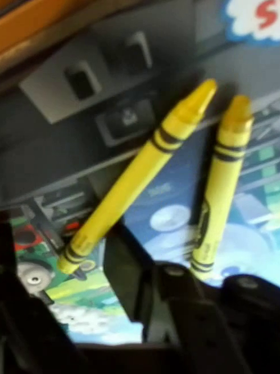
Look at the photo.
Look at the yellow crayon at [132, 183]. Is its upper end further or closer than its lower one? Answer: closer
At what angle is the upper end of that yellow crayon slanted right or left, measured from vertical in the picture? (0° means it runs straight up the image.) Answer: 38° right
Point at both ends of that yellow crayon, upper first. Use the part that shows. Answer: [213, 80] and [61, 272]
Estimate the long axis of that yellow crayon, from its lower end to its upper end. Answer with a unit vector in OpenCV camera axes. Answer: x=0.53, y=-0.70, z=-0.49
